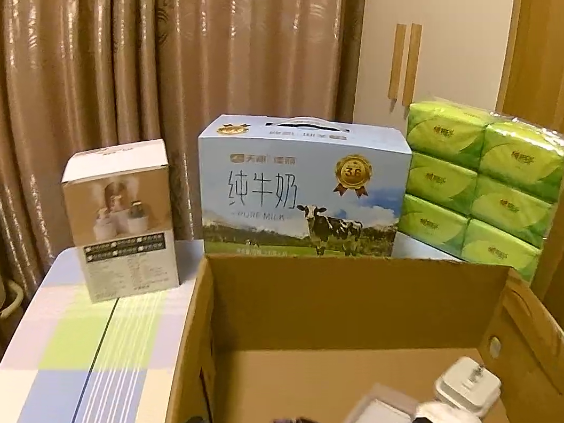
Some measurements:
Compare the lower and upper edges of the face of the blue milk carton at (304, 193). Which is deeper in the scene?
the lower edge
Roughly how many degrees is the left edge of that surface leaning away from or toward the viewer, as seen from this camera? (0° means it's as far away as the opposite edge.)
away from the viewer by 3°
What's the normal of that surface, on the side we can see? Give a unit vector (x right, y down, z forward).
(-0.10, 0.41, -0.91)
